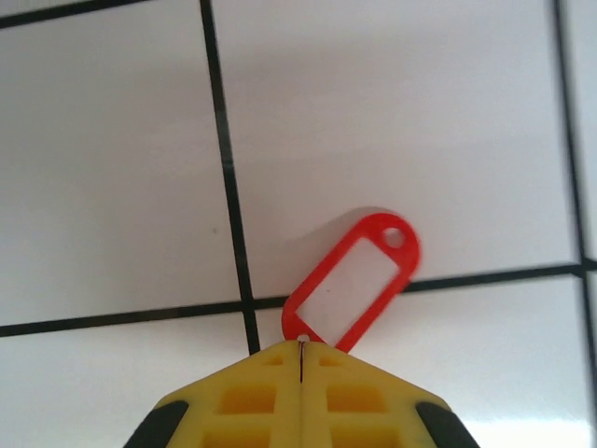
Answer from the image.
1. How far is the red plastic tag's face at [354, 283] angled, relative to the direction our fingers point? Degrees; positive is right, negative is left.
-6
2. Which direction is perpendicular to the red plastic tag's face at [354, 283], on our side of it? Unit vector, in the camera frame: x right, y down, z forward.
(-0.10, 0.05, -0.99)
